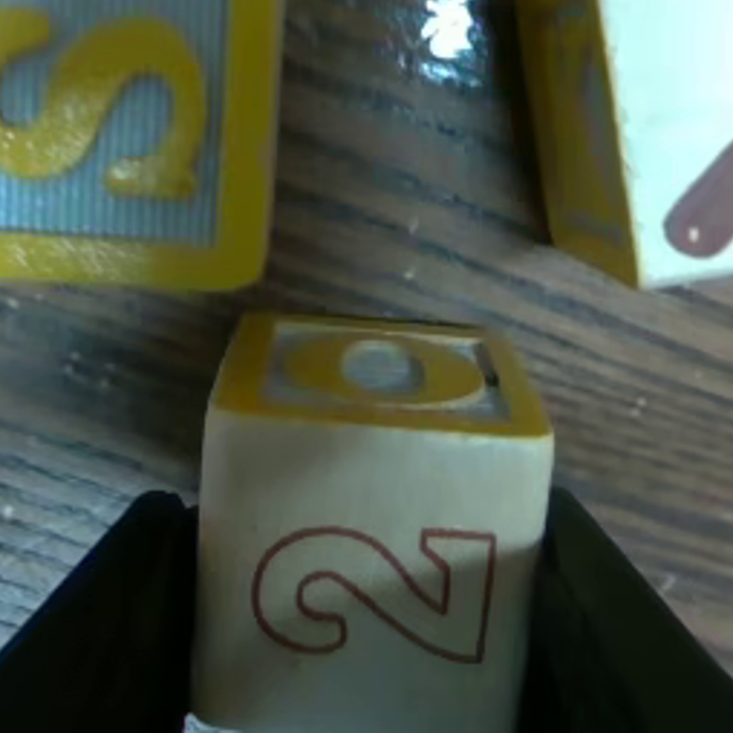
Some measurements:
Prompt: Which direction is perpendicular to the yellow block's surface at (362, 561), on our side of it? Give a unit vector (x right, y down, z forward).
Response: [0.03, 0.25, -0.97]

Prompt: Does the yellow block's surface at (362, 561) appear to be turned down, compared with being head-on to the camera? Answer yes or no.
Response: yes

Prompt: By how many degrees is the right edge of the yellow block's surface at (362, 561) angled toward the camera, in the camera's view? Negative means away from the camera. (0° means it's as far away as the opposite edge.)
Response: -1

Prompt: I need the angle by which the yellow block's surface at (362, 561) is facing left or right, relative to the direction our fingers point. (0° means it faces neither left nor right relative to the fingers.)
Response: 1° left

